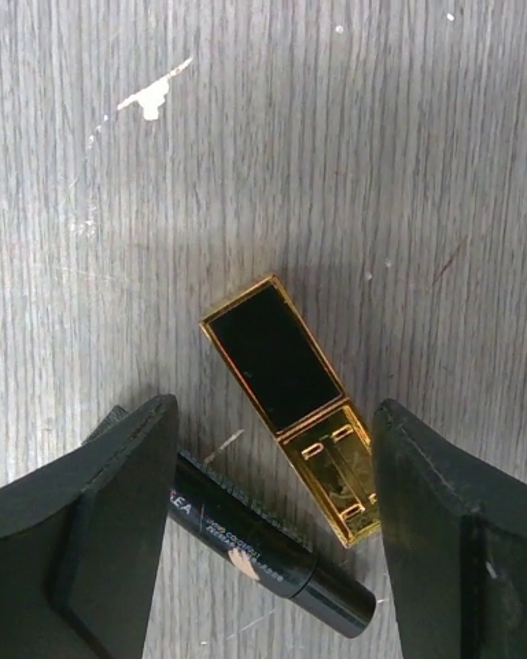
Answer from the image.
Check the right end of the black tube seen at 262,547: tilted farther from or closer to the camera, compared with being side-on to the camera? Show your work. Ends: right 367,625; left 164,473
Axis, left to right (right, down, forward): [0.75, 0.64, 0.18]
Result: farther
